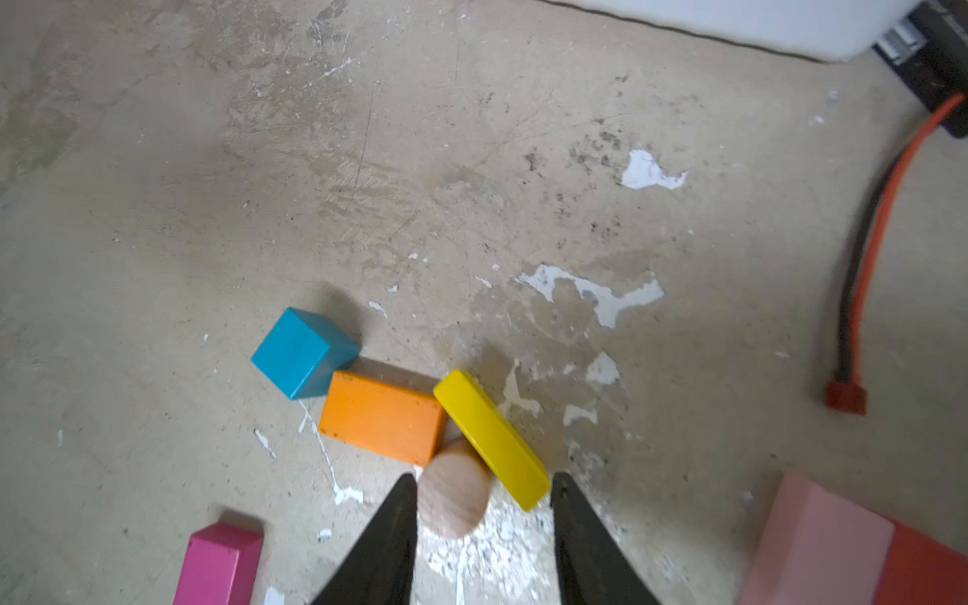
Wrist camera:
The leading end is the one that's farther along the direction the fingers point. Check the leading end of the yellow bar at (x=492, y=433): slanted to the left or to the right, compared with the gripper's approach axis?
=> Left.
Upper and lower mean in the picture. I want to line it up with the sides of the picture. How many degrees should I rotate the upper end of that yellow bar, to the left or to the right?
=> Turn it right by 36 degrees.
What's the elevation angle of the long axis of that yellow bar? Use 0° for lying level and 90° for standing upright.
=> 1 degree.
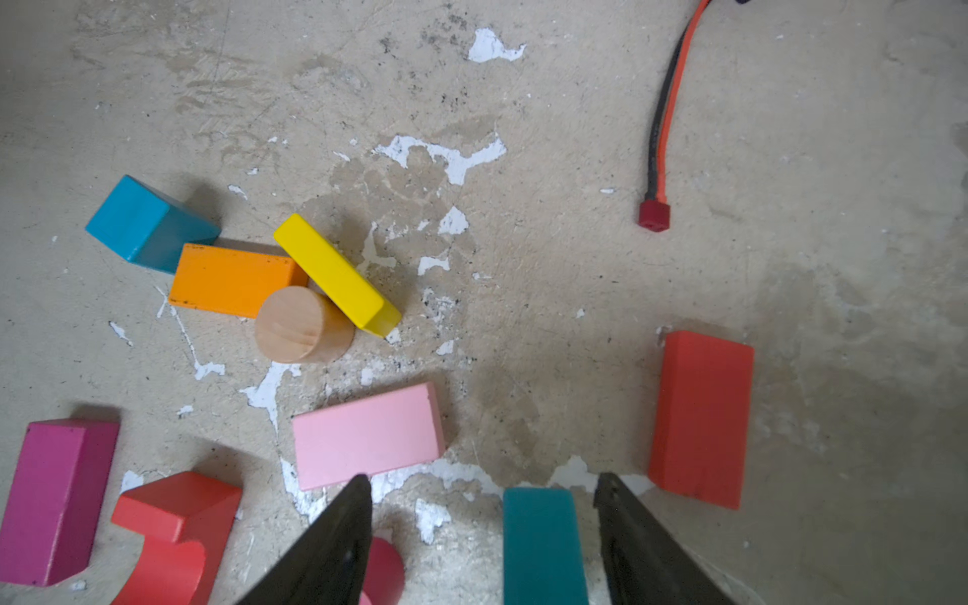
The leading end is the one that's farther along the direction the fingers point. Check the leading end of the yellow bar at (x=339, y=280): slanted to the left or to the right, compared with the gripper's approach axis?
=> Left.
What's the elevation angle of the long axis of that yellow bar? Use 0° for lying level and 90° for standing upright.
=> 0 degrees.
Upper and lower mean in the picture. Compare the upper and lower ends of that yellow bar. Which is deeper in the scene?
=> Upper.
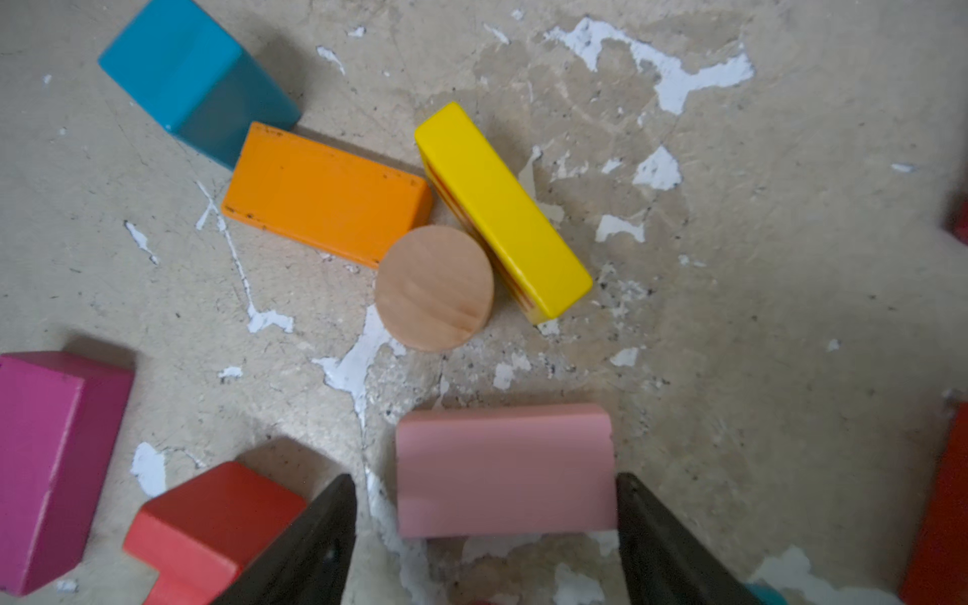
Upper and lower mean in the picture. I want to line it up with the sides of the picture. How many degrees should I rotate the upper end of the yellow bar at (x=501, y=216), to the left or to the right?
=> Turn it right by 38 degrees.
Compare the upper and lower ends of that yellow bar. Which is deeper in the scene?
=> Upper.
